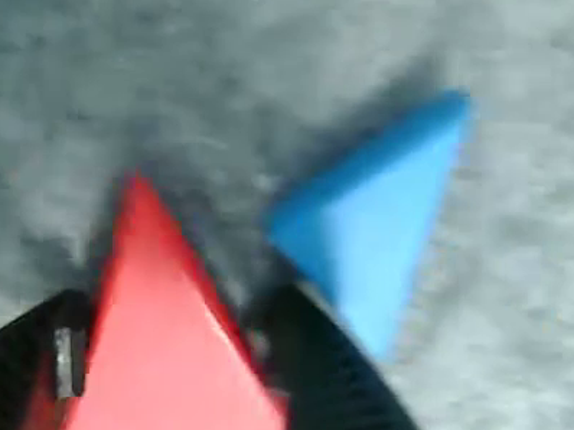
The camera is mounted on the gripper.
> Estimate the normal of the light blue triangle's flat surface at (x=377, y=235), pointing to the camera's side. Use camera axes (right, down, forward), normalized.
[0.18, 0.51, -0.84]
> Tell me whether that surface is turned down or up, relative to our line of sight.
Down
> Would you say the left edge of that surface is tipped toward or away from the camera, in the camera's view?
Toward
